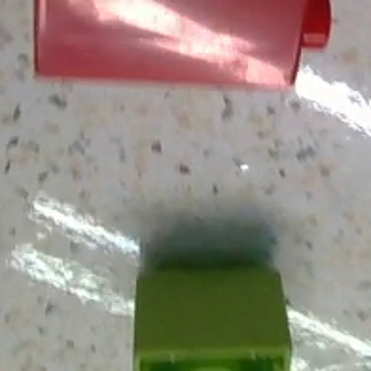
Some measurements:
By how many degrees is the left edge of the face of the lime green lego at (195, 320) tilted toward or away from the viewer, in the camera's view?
away from the viewer by 2°
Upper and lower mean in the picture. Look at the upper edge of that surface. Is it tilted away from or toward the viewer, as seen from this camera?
away from the viewer
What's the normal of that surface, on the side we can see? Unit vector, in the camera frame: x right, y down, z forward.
x=-0.03, y=-0.75, z=-0.66
